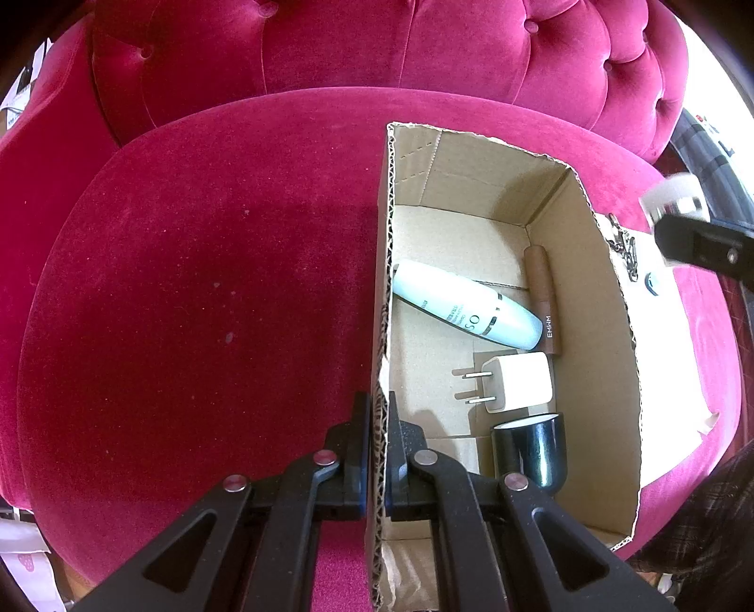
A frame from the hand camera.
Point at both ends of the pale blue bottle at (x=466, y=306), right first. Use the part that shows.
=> (x=539, y=340) and (x=391, y=276)
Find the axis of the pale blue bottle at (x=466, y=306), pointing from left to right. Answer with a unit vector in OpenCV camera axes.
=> x=0.93, y=0.37, z=-0.07
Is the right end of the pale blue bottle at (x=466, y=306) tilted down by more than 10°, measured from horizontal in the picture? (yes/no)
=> Yes.
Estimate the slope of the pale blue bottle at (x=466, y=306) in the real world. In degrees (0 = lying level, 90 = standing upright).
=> 2°.
